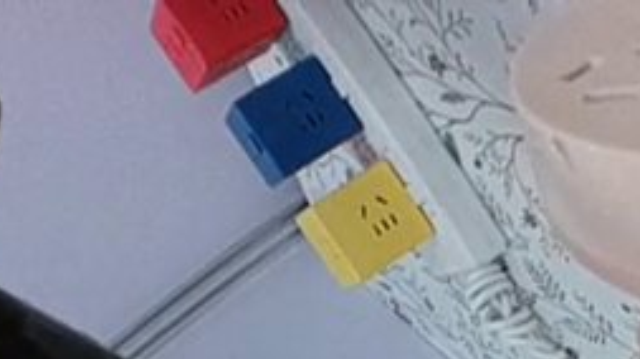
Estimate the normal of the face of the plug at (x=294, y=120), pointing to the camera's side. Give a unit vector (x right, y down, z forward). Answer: [0.19, -0.09, -0.98]
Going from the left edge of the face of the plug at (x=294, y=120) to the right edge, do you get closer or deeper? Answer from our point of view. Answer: Deeper
